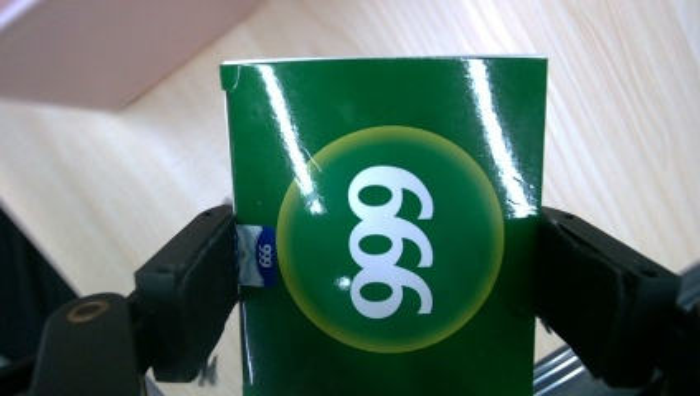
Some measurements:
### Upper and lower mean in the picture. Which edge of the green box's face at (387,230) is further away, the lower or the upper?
Lower.

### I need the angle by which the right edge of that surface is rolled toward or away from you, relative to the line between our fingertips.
Toward by 3°.

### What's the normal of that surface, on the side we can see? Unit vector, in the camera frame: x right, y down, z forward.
x=-0.04, y=0.13, z=-0.99

